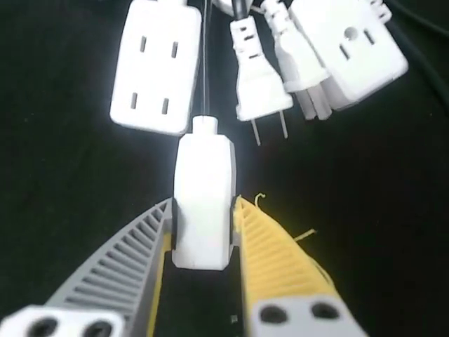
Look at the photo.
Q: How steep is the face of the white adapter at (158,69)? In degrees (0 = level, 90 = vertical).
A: 2°
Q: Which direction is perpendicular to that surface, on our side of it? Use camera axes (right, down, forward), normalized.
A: x=0.09, y=0.03, z=-1.00
